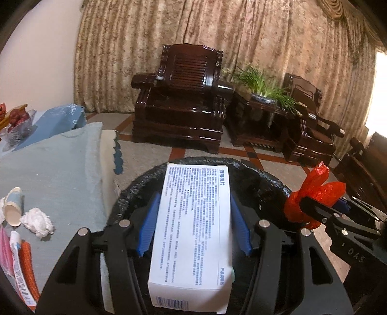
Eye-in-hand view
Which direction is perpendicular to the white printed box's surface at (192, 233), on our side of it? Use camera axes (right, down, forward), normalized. [-0.03, -0.68, -0.73]
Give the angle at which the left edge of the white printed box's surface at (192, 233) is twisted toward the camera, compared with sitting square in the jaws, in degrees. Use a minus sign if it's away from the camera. -2
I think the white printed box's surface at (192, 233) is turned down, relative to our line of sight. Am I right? no
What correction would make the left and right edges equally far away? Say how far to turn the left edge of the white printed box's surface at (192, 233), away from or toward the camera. turn it 2° toward the camera
